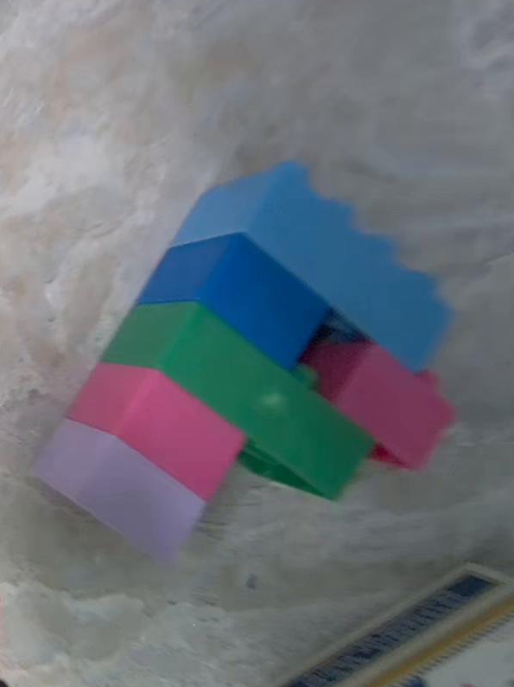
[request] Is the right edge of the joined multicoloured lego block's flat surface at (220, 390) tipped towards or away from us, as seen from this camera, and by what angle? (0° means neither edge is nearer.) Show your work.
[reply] Normal (right, down, forward): (0.63, -0.02, -0.78)
Result: 36 deg away from us
